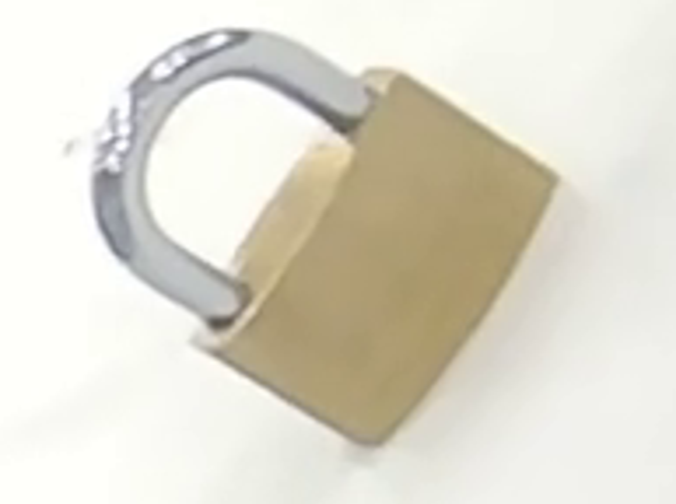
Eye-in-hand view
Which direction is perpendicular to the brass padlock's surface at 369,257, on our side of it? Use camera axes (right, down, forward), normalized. (0.51, 0.13, -0.85)
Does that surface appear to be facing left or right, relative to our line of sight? right
